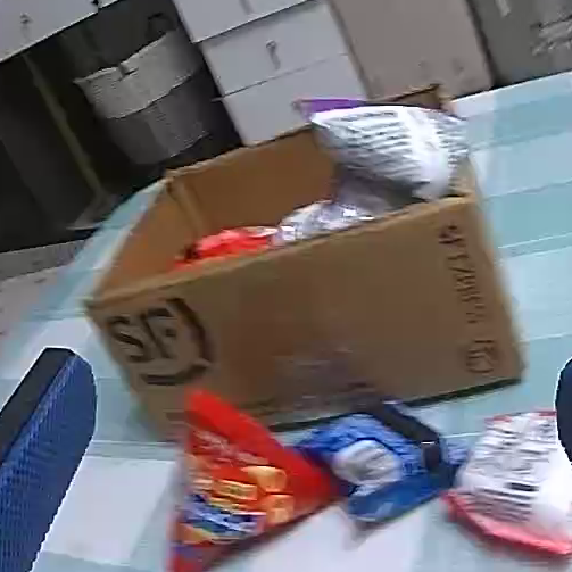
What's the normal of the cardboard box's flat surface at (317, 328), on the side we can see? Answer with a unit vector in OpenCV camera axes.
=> (-0.17, 0.57, -0.80)
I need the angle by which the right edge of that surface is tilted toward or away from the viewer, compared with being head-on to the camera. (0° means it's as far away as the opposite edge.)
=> 10° toward the viewer.
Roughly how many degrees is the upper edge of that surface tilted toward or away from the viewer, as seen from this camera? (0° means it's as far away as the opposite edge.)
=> 39° toward the viewer.
